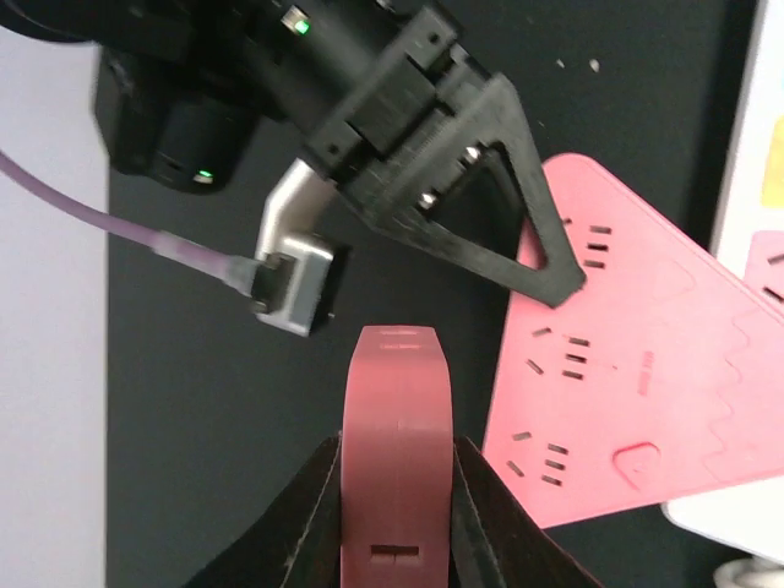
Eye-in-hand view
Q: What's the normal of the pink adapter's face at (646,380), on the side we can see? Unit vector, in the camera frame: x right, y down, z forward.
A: x=-0.48, y=-0.01, z=-0.88
